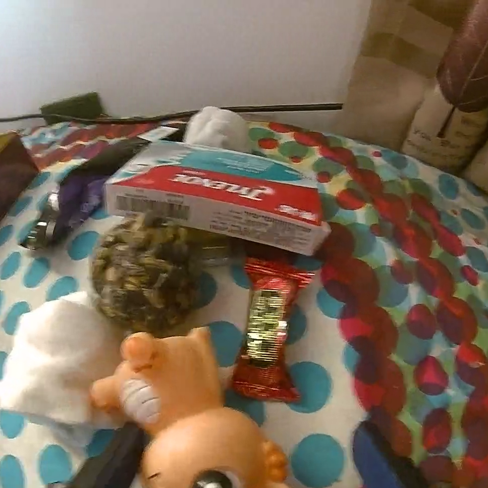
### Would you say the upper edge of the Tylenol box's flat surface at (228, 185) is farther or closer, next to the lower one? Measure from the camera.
Farther

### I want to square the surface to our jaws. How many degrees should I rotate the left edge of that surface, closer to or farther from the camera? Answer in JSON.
{"turn": "farther", "degrees": 11}

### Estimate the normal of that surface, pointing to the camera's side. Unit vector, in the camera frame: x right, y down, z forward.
x=0.19, y=-0.76, z=-0.62

